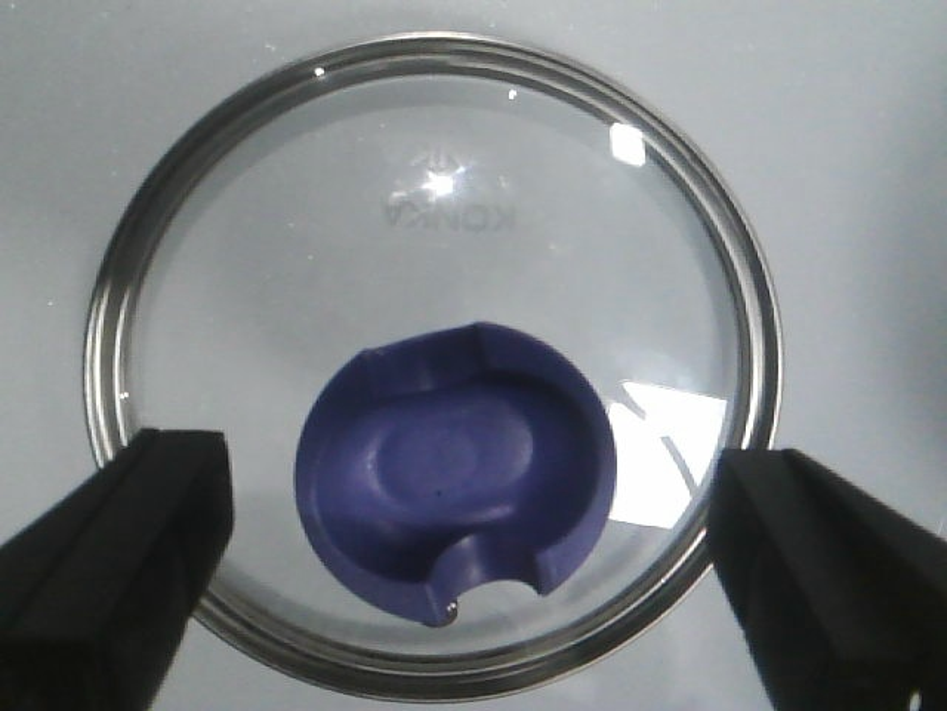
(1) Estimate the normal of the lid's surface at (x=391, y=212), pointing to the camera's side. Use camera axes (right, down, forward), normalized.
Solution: [0.07, 0.24, -0.97]
